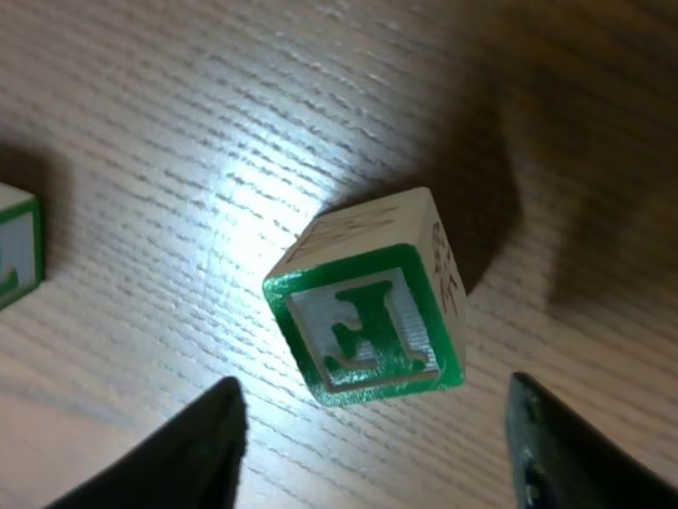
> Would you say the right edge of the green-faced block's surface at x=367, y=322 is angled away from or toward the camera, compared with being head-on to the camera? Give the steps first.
Normal (right, down, forward): [-0.23, 0.38, -0.89]
Result: toward the camera
